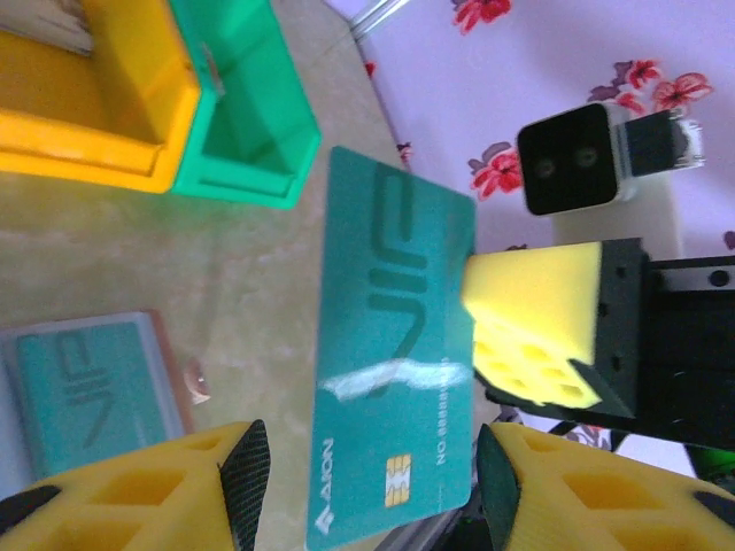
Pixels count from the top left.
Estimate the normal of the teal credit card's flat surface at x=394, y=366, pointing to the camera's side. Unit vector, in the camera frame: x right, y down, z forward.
(0.59, -0.07, -0.81)
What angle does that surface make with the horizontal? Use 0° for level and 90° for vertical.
28 degrees
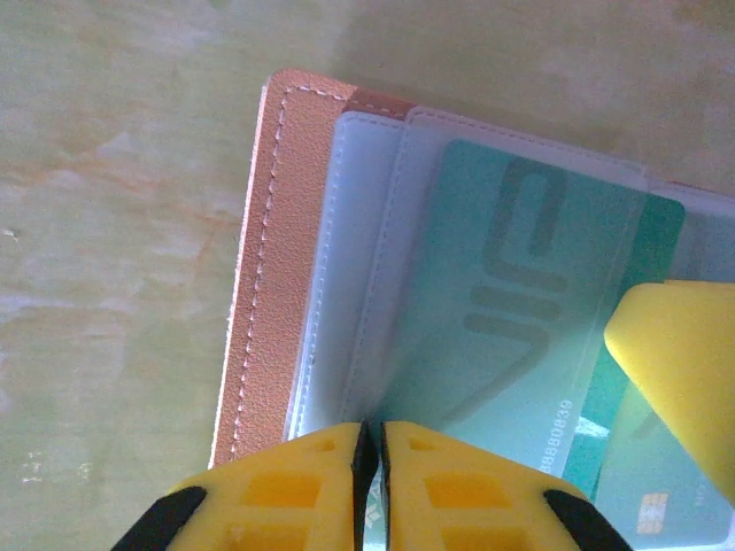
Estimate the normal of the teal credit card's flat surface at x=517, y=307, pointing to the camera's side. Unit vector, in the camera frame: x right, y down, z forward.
(0.20, 0.23, -0.95)
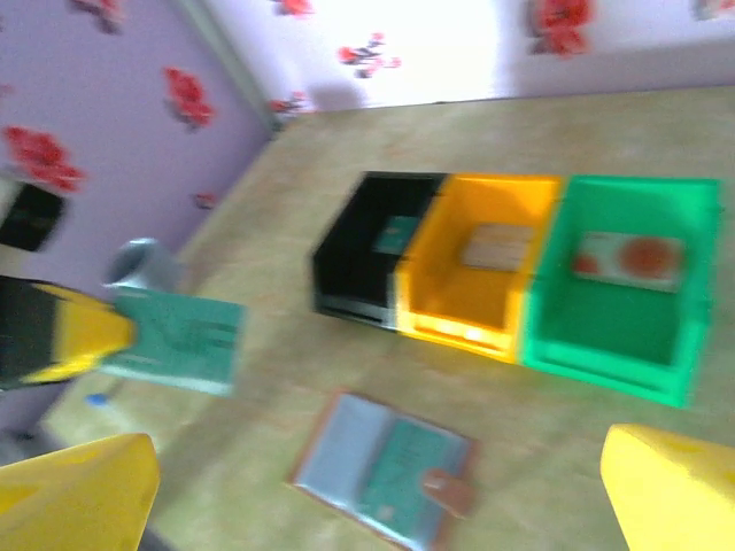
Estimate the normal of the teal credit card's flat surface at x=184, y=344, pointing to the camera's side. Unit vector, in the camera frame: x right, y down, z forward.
(-0.09, -0.20, -0.98)
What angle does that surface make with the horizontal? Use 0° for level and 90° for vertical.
33 degrees
